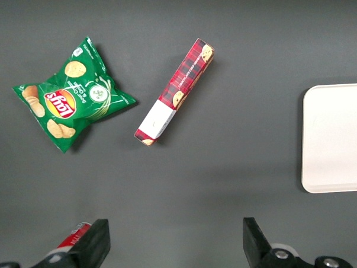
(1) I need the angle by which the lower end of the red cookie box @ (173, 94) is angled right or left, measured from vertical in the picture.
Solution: 34° left
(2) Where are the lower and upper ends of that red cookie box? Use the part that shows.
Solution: (142, 142) and (207, 43)
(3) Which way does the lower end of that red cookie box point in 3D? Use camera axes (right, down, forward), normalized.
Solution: (-0.56, 0.82, 0.09)
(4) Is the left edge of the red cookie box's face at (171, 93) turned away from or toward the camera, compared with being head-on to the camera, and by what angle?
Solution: 4° away
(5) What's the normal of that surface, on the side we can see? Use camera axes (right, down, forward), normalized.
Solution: (-0.03, 0.09, -1.00)
